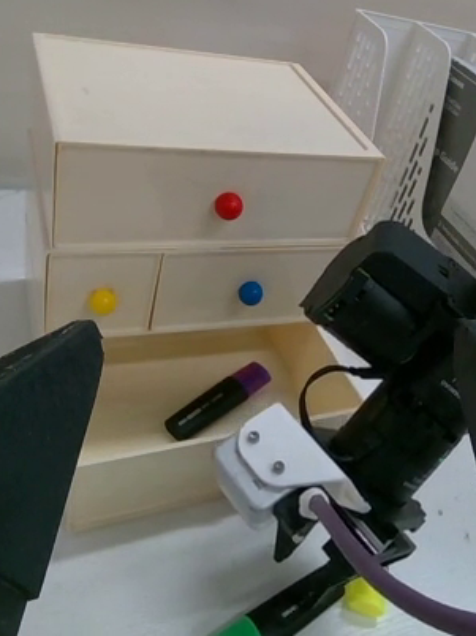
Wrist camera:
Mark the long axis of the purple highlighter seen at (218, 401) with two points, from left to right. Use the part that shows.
(170, 435) and (265, 367)
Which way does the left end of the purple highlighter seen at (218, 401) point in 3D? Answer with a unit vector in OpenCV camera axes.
[-0.72, 0.45, -0.53]
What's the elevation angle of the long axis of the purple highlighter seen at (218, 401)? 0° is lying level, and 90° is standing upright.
8 degrees
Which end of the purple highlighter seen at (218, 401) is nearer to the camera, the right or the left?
left
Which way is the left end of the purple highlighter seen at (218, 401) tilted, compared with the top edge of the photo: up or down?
down
